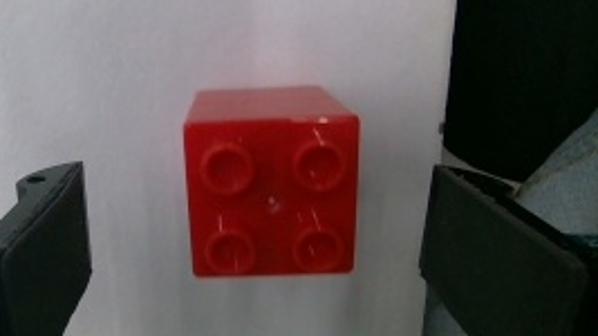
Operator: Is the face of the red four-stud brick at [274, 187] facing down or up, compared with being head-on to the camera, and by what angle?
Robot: down by 13°
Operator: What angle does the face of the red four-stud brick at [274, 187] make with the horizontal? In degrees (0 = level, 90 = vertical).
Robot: 6°
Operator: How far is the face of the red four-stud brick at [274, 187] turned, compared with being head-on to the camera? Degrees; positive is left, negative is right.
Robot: -4
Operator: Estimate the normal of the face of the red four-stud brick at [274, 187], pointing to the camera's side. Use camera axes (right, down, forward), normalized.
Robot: x=0.13, y=0.18, z=-0.98
